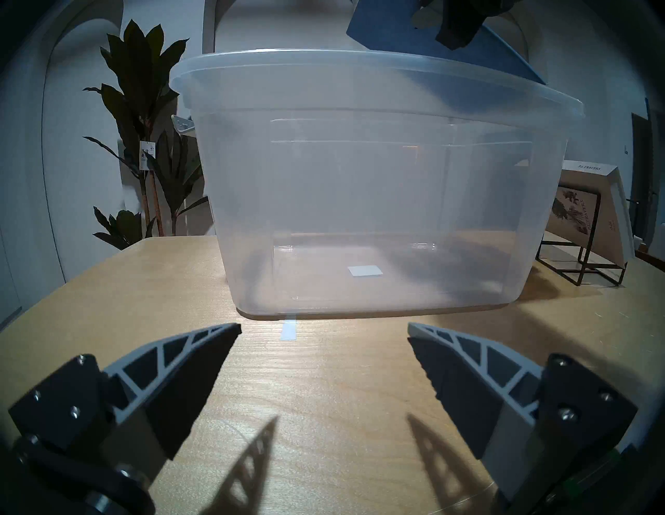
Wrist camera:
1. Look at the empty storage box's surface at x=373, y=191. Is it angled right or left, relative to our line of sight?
Right.
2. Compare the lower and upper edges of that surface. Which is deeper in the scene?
Lower.
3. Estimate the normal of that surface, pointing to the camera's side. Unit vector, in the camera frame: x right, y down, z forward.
x=0.10, y=0.44, z=-0.89
